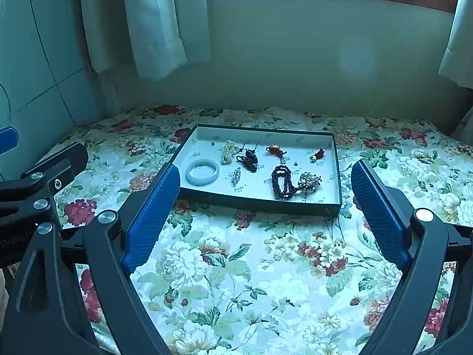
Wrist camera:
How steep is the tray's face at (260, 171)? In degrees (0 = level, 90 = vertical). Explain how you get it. Normal (right, down, forward): x=-0.09, y=-0.71, z=-0.70
Up: x=-0.09, y=-0.71, z=-0.69
Result: 0°
